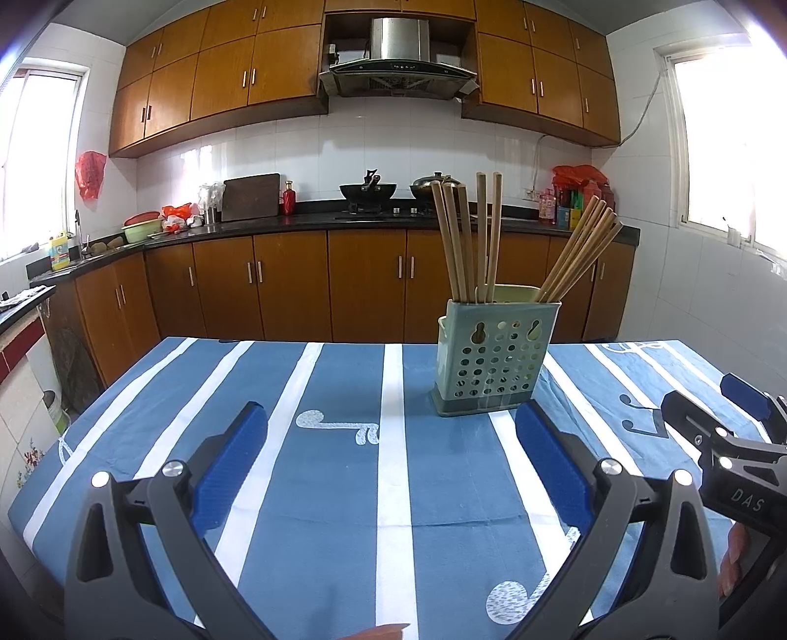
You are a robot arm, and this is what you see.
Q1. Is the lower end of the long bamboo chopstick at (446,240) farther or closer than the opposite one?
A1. farther

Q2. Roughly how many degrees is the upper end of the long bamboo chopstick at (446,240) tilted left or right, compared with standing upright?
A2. 12° left

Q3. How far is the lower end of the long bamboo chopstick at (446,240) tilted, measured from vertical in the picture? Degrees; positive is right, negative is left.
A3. 10

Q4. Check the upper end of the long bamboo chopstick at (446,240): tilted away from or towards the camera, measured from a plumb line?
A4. towards the camera

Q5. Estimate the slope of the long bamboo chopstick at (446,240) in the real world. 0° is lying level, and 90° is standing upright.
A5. 63°

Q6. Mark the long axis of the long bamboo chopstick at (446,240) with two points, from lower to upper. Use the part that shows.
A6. (456,300) and (435,180)

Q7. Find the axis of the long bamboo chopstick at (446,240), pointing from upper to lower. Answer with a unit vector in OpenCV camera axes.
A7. (0.25, 0.68, 0.68)

